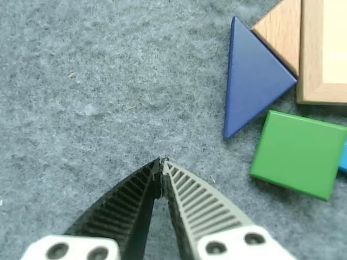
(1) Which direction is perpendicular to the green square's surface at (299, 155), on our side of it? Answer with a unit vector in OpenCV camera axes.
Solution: x=-0.35, y=-0.19, z=-0.92
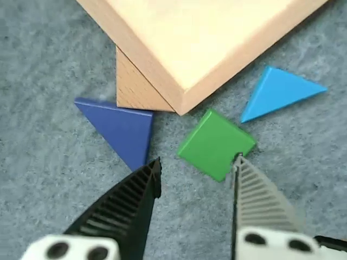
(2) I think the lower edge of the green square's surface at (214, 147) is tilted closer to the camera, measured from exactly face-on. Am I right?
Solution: no
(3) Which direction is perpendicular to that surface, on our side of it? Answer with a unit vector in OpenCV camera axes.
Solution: x=-0.31, y=0.43, z=-0.85
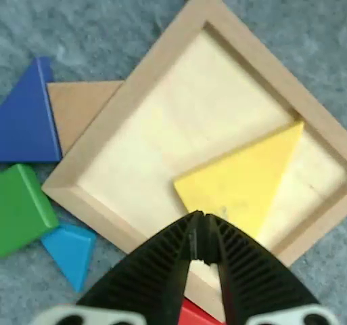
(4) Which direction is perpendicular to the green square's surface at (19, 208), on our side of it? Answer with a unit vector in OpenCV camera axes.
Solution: x=-0.24, y=0.02, z=-0.97
